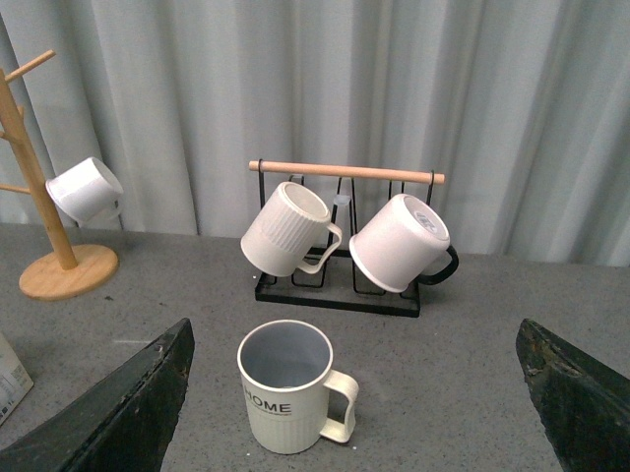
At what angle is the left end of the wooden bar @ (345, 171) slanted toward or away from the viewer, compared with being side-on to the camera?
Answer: 5° away from the viewer.
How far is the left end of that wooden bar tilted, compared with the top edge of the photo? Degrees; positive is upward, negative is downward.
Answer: 4
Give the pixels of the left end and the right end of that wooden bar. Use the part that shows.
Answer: (248, 165) and (444, 178)
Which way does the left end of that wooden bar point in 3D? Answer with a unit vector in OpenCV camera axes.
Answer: [-0.99, -0.09, 0.14]
